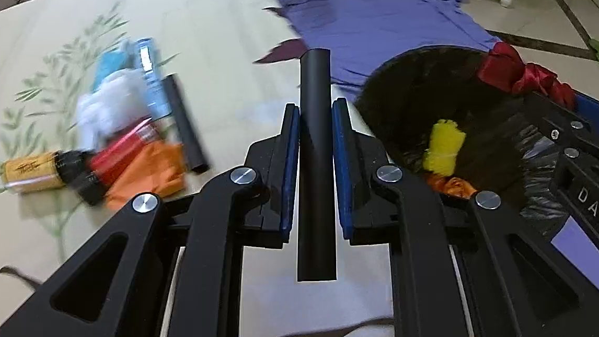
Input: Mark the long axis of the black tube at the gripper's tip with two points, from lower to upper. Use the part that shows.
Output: (318, 281) and (315, 48)
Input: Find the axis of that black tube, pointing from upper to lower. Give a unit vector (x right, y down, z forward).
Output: x=-0.02, y=0.94, z=-0.33
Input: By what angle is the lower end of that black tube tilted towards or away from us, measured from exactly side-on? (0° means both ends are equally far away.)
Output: towards us by 23°
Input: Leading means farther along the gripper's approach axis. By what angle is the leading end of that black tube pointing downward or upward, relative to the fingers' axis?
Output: upward by 31°
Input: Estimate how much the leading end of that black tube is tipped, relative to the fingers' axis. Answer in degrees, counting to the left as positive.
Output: 0
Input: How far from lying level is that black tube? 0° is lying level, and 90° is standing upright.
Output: 9°
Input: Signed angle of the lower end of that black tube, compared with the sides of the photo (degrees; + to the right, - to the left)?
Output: 1
